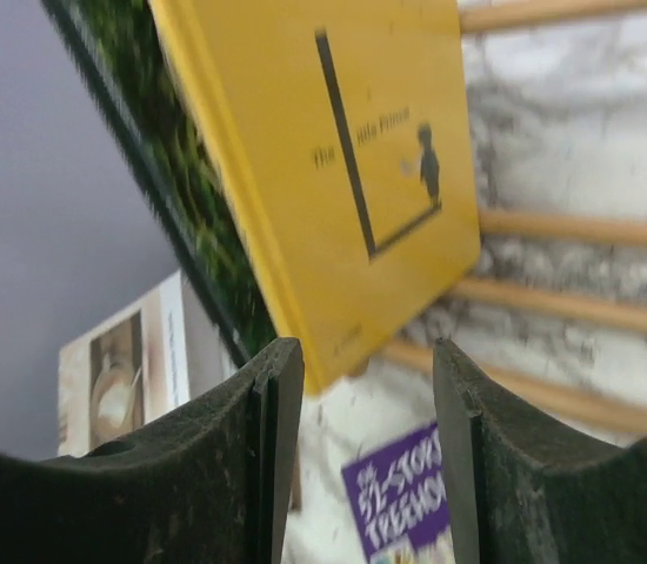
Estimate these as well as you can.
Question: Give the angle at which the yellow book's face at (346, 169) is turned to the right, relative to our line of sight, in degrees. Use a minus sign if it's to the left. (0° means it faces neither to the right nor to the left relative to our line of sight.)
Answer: 40

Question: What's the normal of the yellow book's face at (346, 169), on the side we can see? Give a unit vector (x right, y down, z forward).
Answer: [0.61, 0.25, -0.75]

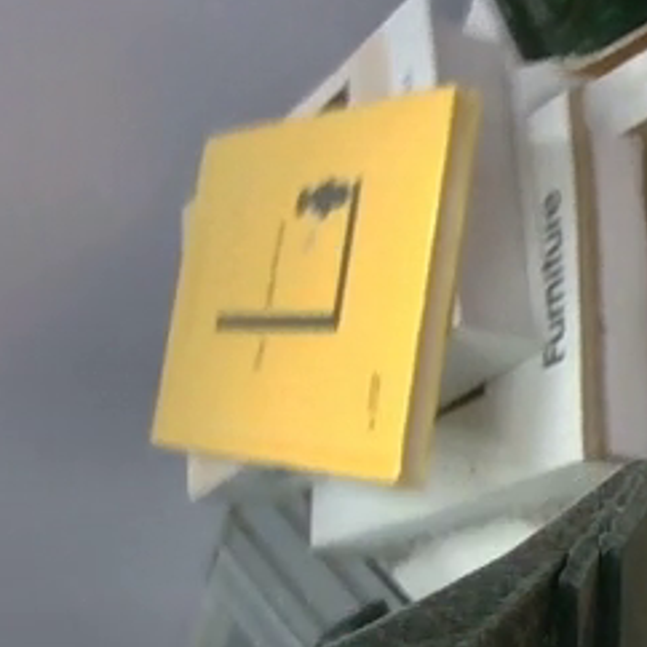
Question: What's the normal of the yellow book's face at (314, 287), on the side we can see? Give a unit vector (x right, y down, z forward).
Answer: [-0.88, -0.16, -0.45]

